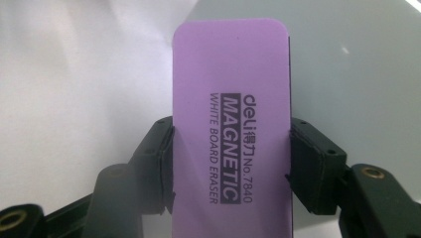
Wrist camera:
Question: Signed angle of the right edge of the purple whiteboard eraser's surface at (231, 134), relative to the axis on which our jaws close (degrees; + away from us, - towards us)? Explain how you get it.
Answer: Normal (right, down, forward): x=-0.06, y=-0.05, z=-1.00
Line between the fingertips: x=1.00, y=0.01, z=0.01
Result: -4

